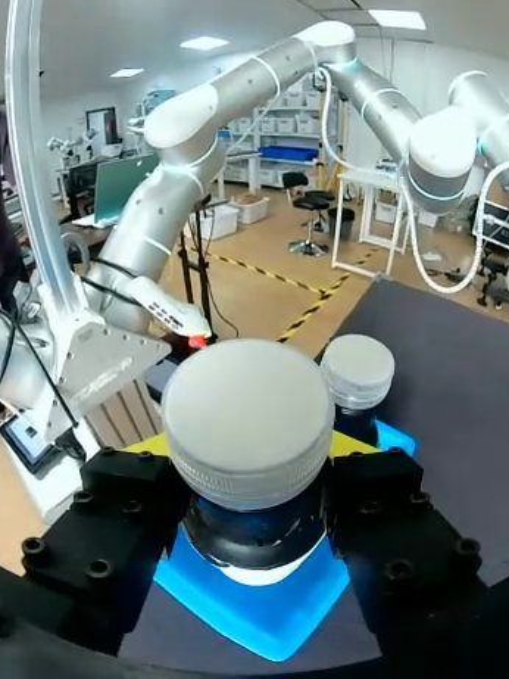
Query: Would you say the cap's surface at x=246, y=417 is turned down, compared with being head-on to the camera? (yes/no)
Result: no
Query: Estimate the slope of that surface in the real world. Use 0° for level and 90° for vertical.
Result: 10°
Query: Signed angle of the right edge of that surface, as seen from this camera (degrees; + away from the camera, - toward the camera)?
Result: -2
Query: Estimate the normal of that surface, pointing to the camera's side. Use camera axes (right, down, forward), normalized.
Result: x=-0.02, y=-0.63, z=-0.78
